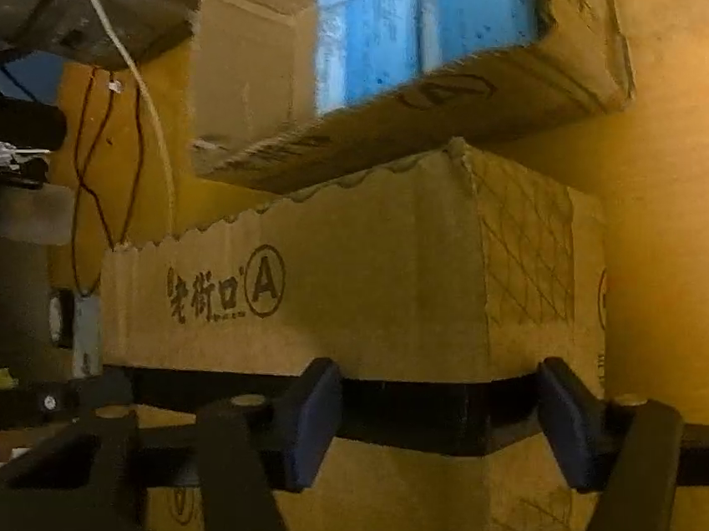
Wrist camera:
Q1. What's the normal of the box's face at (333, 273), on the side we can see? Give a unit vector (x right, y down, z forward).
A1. [-0.72, -0.06, -0.69]

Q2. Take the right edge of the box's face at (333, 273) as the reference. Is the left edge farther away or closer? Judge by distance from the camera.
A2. Farther away.

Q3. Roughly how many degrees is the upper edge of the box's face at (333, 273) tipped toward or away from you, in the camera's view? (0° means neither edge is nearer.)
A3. Away from me by 5°.

